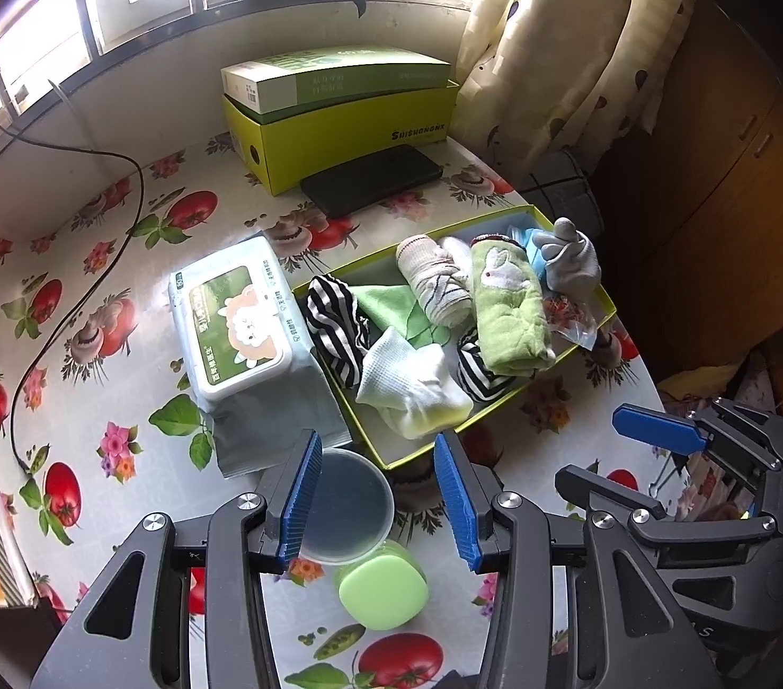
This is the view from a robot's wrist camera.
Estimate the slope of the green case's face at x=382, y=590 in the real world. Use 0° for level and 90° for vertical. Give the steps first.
Normal (right, down, forward): x=0.12, y=-0.41, z=-0.90
Up: x=0.12, y=-0.39, z=-0.91
Result: 1 degree
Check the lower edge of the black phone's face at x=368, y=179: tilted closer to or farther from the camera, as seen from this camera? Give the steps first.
Normal (right, down, forward): x=0.12, y=-0.37, z=-0.92
Result: closer to the camera
